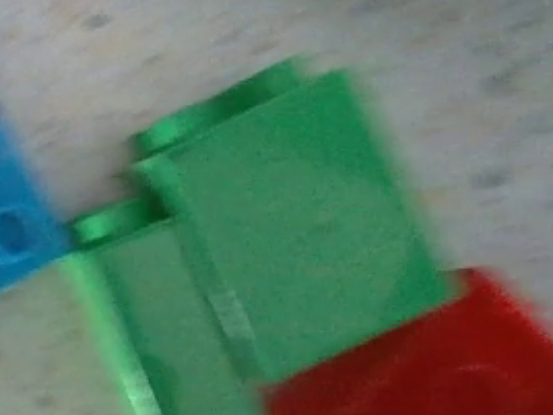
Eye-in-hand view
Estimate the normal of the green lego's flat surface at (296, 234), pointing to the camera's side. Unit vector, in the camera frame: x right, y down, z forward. x=0.37, y=-0.03, z=-0.93
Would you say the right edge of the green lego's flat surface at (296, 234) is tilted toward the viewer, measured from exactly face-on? No
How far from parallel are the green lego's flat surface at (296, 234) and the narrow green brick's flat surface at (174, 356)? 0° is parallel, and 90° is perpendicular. 2°
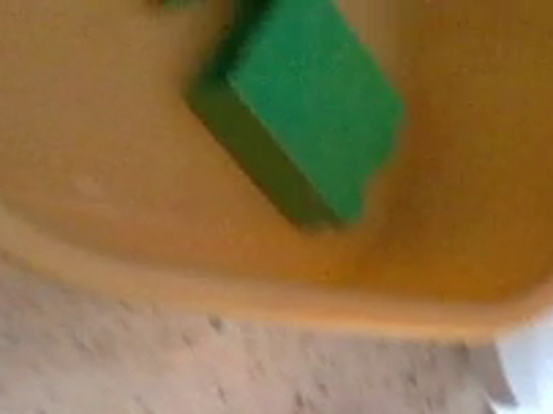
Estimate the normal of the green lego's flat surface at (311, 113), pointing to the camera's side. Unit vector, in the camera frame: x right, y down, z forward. x=0.61, y=-0.10, z=-0.79
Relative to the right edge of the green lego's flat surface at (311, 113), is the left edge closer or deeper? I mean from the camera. Closer
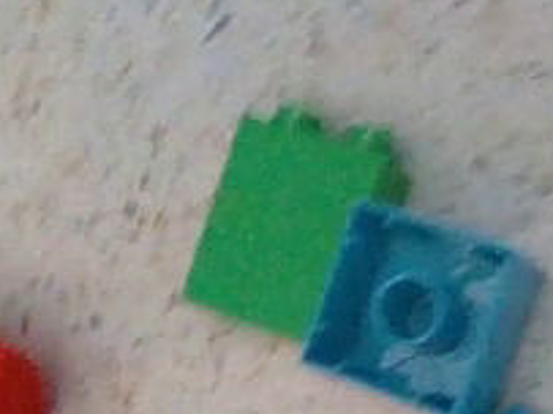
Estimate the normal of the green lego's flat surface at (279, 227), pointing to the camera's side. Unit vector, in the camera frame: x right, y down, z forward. x=-0.48, y=-0.24, z=-0.84
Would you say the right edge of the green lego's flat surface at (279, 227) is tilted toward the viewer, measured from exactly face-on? Yes
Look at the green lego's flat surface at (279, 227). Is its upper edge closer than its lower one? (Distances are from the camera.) No
